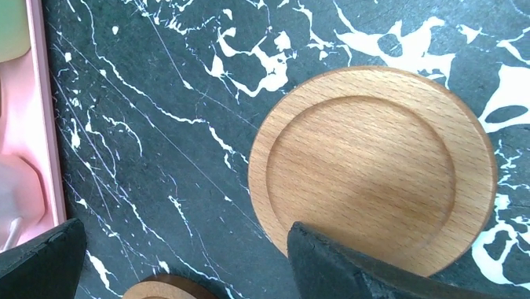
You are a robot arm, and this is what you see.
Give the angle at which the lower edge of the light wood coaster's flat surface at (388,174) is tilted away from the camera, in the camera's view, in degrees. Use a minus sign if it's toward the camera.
12
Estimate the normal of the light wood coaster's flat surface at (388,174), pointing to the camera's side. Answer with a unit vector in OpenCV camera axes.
x=-0.41, y=0.14, z=-0.90
